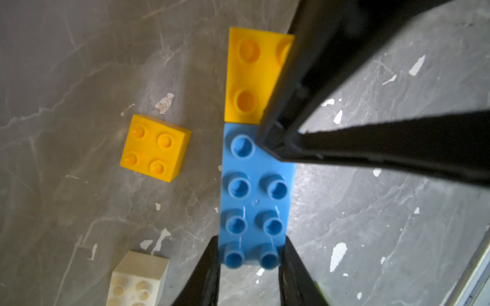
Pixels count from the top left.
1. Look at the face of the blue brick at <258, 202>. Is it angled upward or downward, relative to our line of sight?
Downward.
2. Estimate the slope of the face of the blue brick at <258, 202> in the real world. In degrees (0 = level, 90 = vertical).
4°.
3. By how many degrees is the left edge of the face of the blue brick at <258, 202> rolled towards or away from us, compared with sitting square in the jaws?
1° towards us.
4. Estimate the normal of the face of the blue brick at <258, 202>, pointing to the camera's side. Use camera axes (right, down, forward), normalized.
[0.02, 0.19, -0.98]
